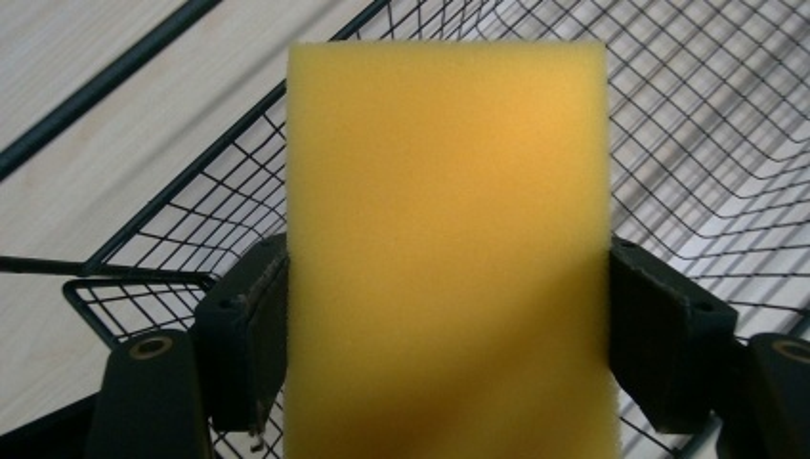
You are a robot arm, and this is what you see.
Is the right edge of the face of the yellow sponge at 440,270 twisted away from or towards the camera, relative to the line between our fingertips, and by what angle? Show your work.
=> Normal (right, down, forward): x=0.01, y=0.00, z=-1.00
Line between the fingertips: x=1.00, y=0.00, z=0.00
Result: 1° away from the camera
